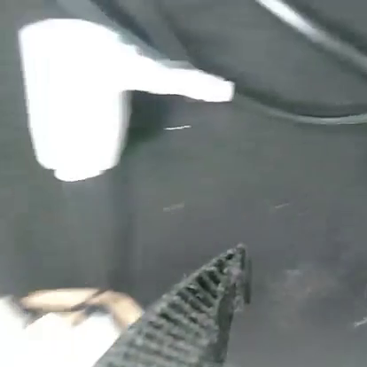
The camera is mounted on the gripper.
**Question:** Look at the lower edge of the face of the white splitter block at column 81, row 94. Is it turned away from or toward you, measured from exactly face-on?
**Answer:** away

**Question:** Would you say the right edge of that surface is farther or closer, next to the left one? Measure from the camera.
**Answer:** closer

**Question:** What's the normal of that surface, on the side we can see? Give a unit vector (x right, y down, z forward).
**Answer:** (-0.18, 0.45, -0.87)

